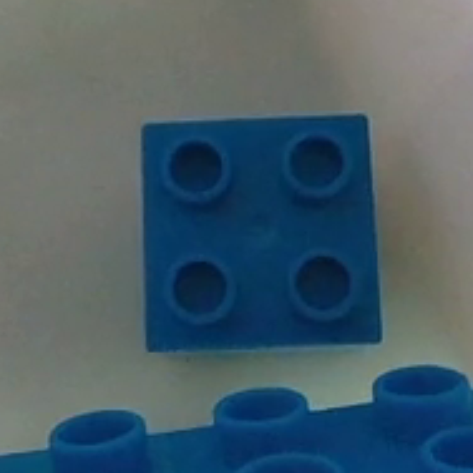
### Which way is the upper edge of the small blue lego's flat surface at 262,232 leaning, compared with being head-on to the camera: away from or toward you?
away

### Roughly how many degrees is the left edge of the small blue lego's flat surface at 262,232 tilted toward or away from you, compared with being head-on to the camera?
3° away

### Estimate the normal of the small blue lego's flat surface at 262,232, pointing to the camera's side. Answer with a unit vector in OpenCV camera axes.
[-0.07, -0.15, -0.99]

